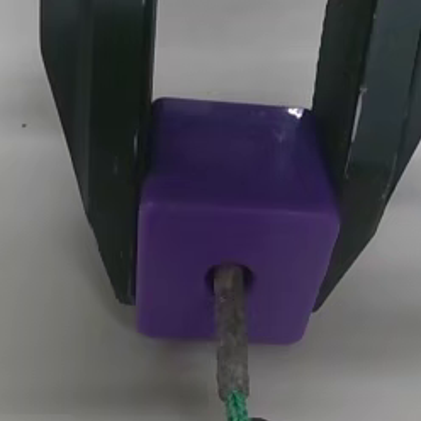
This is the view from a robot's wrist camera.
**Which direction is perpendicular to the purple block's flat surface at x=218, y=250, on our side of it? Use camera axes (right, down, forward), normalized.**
x=0.00, y=0.57, z=-0.82

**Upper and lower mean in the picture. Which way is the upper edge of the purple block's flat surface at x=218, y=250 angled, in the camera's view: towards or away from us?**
towards us

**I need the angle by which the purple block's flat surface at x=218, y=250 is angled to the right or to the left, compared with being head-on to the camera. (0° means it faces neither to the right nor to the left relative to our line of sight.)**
to the right by 1 degree

